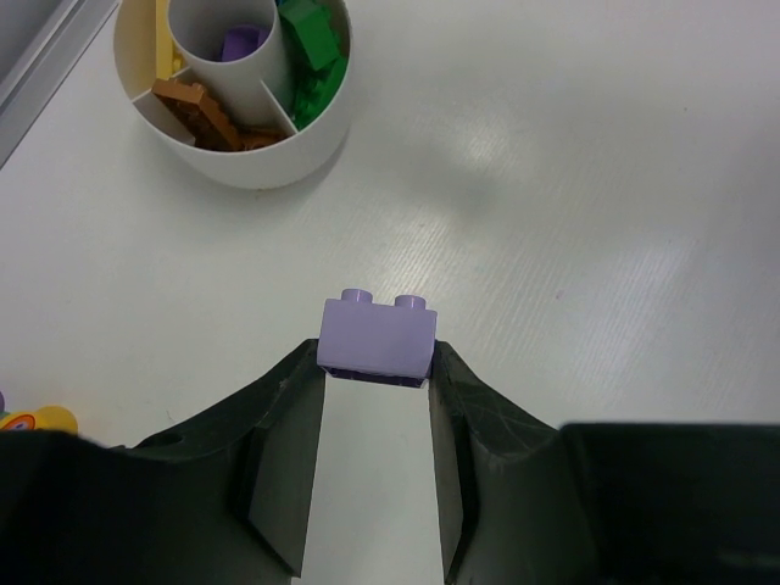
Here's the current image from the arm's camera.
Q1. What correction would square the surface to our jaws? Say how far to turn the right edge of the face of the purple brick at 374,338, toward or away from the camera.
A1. Turn it 1° toward the camera.

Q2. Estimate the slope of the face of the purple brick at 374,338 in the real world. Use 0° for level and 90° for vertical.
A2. 3°.

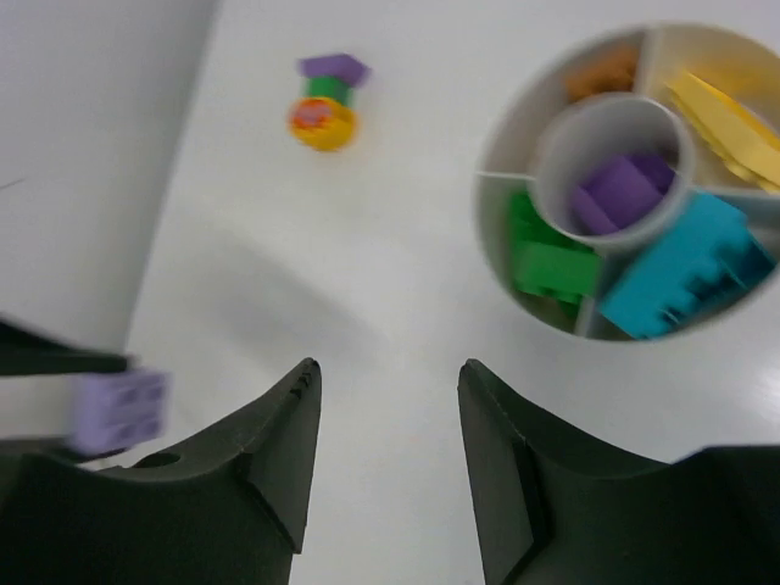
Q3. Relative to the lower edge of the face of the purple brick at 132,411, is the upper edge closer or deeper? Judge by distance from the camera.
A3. Closer.

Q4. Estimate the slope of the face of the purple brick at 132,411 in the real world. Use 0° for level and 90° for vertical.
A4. 90°.

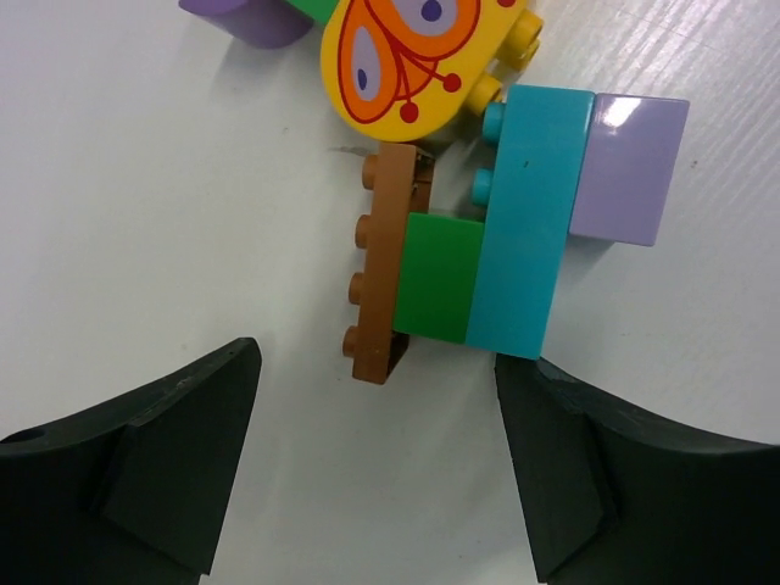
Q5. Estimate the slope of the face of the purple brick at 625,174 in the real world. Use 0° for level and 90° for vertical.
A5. 2°.

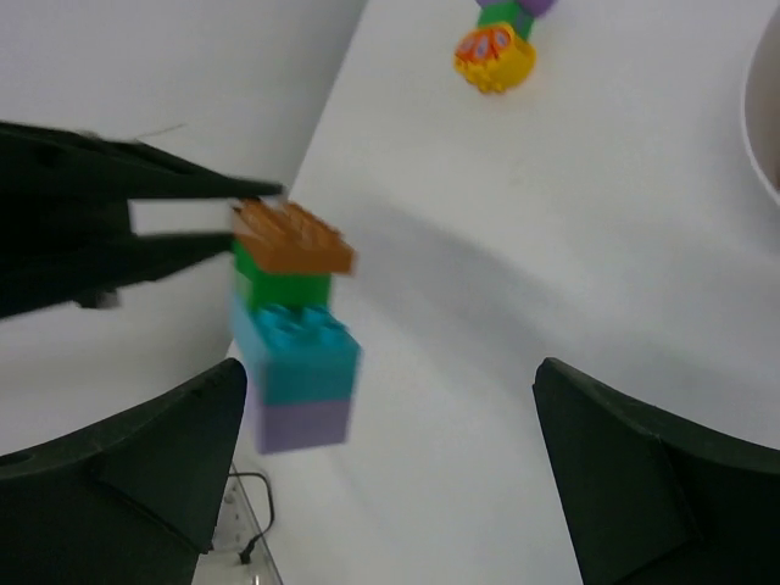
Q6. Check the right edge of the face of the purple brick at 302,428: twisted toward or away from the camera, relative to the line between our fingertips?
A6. Away.

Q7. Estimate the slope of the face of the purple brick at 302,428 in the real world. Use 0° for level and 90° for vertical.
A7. 79°.

